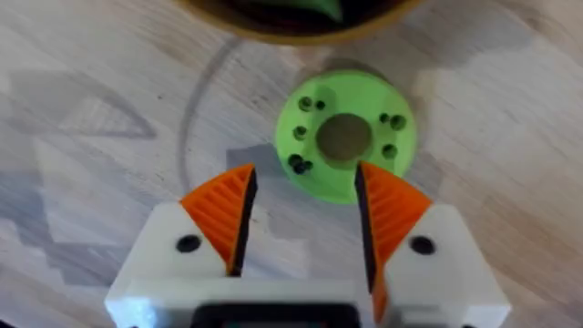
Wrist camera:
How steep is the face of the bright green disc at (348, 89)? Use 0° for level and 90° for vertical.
1°
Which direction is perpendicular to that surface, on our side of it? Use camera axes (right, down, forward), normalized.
[-0.09, 0.32, -0.94]
